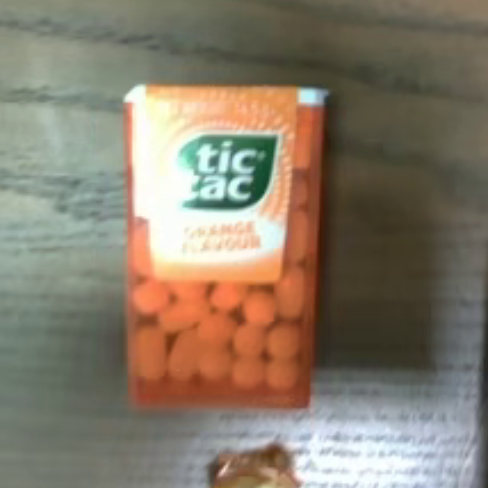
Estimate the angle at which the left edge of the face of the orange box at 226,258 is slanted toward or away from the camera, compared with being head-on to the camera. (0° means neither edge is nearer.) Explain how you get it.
Normal (right, down, forward): (0.02, 0.21, -0.98)
Result: 0°
